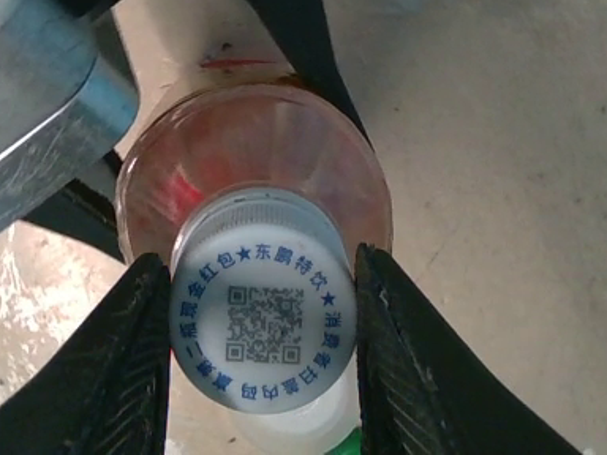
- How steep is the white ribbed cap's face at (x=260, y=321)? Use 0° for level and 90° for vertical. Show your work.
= Normal (right, down, forward): [0.08, 0.31, -0.95]
Up: [0.07, 0.25, -0.97]
Result: 4 degrees
